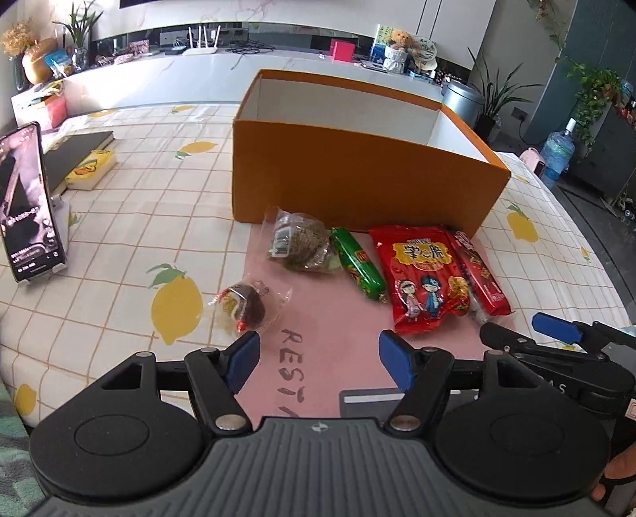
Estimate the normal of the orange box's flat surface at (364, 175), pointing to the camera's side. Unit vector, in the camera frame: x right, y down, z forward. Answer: [0.06, 0.75, -0.66]
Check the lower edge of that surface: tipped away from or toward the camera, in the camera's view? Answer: Away from the camera
